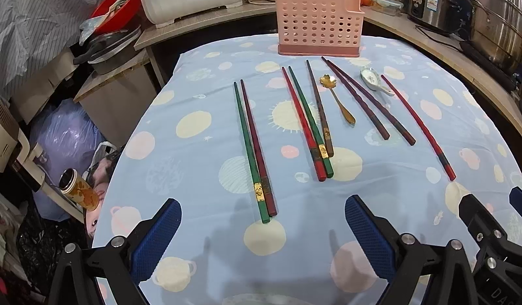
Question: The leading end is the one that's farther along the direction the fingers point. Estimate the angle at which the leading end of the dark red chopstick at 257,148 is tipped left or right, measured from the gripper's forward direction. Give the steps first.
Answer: Ends: upper 241,79; lower 273,216
Axis, lower to upper (right, down, forward): (-0.18, -0.74, 0.64)
Fingers: (-0.01, -0.33, 0.95)
Result: 12 deg left

